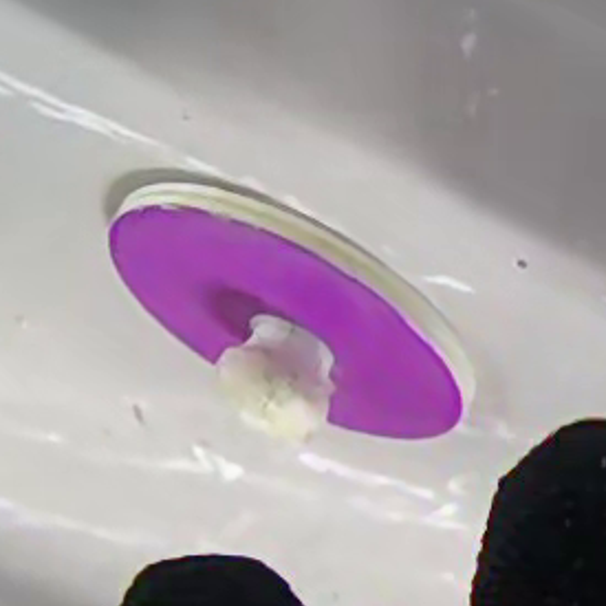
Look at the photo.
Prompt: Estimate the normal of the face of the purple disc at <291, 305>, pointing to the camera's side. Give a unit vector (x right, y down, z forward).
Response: (-0.44, 0.78, -0.45)

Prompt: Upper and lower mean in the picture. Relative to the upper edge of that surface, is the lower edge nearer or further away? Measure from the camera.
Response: Further away.

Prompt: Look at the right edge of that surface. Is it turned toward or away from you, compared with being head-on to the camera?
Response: Toward.

